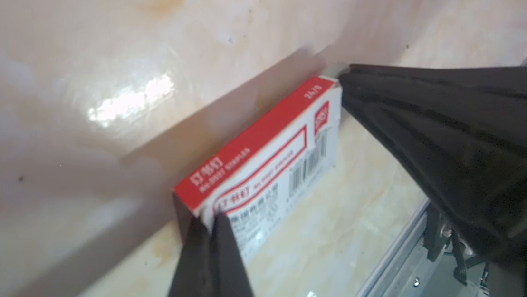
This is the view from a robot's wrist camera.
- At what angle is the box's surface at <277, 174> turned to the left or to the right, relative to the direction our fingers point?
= right by 39°
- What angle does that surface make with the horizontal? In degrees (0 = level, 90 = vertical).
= 2°
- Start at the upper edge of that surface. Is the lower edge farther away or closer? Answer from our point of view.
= farther away
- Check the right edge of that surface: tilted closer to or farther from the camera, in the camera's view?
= farther
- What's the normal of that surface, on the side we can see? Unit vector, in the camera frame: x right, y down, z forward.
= (0.75, 0.39, -0.54)
